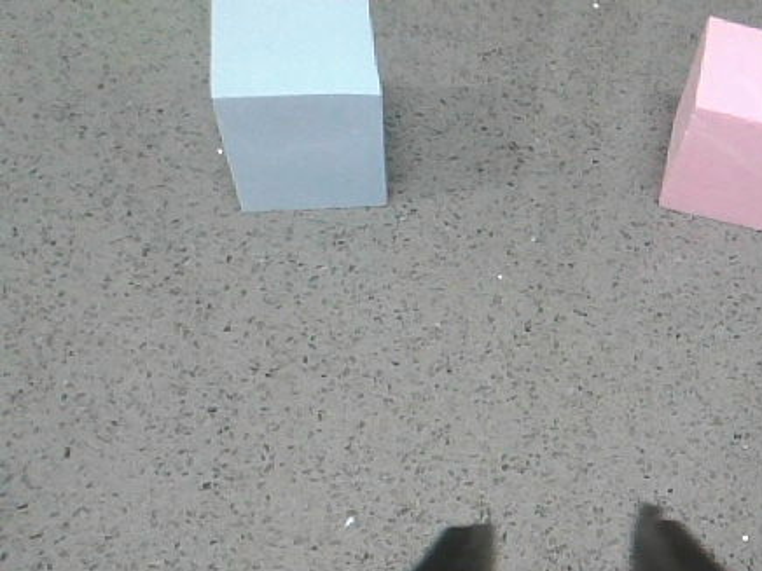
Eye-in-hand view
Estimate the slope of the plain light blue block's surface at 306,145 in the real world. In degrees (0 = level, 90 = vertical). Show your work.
Normal (right, down, forward): x=0.09, y=0.79, z=-0.61
Up: x=-0.04, y=-0.60, z=-0.80
Result: 89 degrees.

